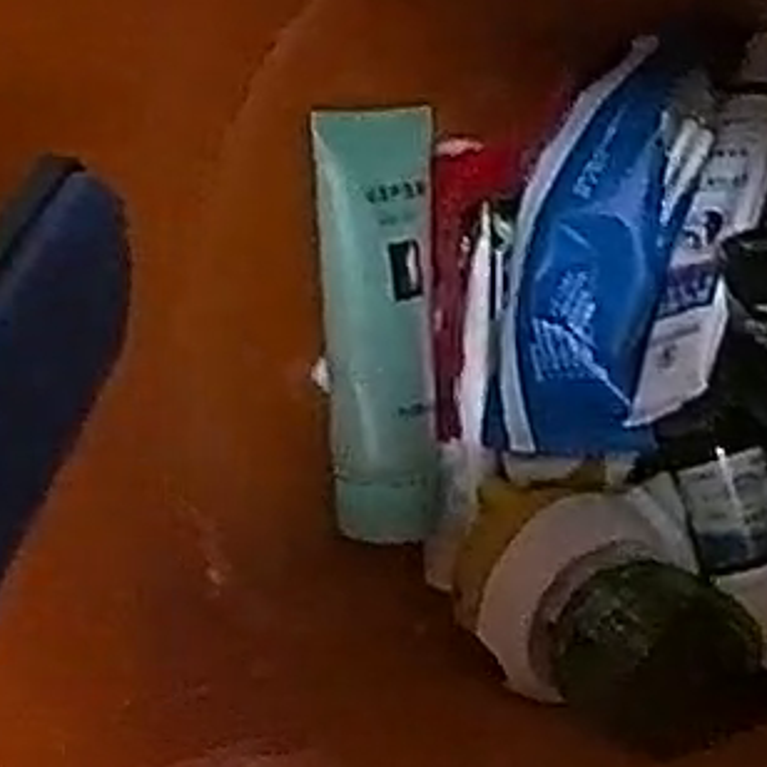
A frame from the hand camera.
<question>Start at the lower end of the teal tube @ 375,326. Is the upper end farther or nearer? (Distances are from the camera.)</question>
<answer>nearer</answer>
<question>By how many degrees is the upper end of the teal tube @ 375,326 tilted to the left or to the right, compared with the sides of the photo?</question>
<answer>2 deg left</answer>
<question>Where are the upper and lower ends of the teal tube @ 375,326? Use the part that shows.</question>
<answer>369,106 and 386,546</answer>
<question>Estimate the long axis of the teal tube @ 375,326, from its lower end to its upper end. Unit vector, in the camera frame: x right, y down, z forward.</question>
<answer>x=-0.03, y=-0.98, z=-0.18</answer>
